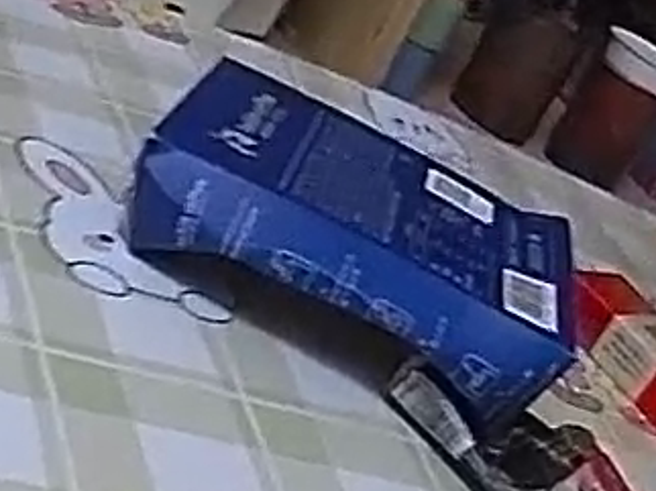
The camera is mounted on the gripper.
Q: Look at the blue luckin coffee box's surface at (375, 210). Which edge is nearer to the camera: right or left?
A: left
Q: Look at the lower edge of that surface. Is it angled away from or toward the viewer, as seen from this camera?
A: toward
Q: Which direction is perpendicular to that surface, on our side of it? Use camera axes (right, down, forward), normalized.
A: x=0.44, y=-0.81, z=-0.38
